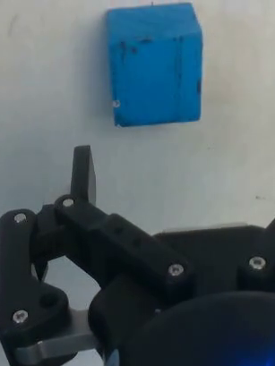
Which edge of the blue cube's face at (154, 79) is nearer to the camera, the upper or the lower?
The upper edge
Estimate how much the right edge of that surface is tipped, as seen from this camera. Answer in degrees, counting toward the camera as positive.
-4
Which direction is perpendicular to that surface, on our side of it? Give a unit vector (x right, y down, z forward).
x=0.04, y=0.55, z=-0.83
